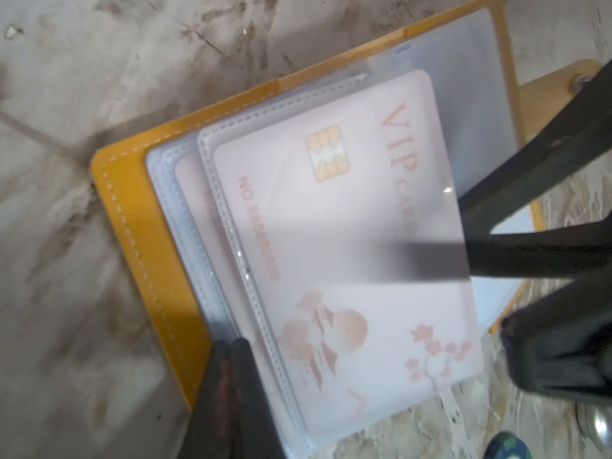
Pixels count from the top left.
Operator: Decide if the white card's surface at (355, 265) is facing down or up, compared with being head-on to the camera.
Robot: down
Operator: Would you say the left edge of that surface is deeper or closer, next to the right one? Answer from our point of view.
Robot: closer
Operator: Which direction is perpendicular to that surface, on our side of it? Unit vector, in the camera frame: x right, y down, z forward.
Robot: [0.28, 0.32, -0.90]
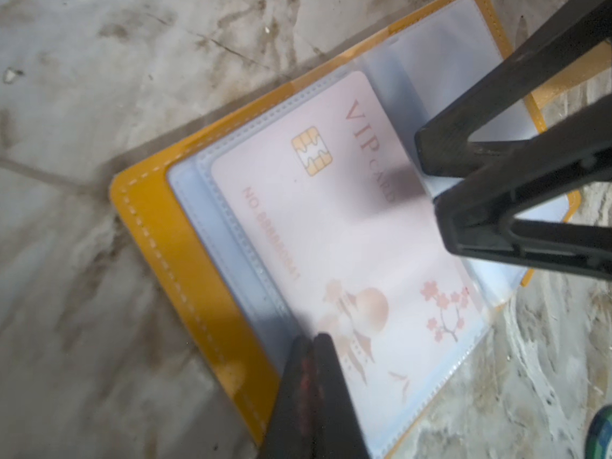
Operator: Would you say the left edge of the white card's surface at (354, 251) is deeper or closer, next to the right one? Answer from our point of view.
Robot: closer
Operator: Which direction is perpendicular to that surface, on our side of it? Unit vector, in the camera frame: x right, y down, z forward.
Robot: [0.39, 0.03, -0.92]
